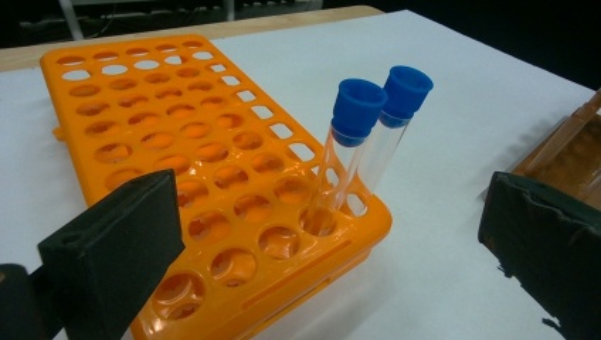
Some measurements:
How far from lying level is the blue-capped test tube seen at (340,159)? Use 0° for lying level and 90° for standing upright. 83°
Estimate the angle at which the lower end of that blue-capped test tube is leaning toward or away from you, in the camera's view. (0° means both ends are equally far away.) 51° away
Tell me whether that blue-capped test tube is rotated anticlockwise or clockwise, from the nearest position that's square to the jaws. Clockwise
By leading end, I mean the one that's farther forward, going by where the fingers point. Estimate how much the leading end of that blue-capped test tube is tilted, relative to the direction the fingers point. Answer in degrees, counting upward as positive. -56
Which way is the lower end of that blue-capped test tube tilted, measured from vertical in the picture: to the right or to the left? Left
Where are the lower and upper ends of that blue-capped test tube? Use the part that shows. (313,234) and (367,81)
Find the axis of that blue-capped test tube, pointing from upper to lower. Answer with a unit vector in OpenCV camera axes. x=-0.13, y=0.62, z=0.77
